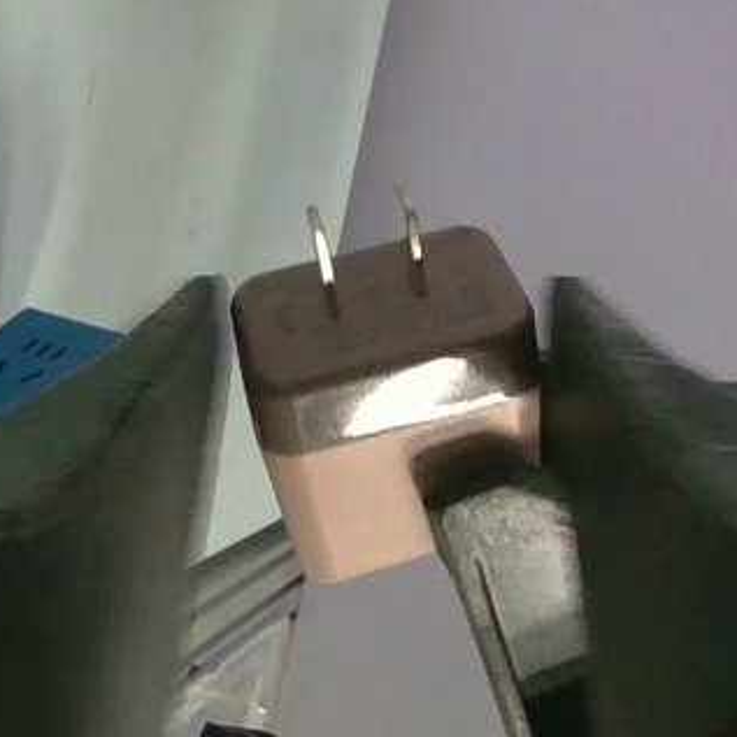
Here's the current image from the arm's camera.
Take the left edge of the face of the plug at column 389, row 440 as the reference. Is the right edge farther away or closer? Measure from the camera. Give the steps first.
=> Normal (right, down, forward): (0.21, 0.56, -0.80)
Result: Farther away.
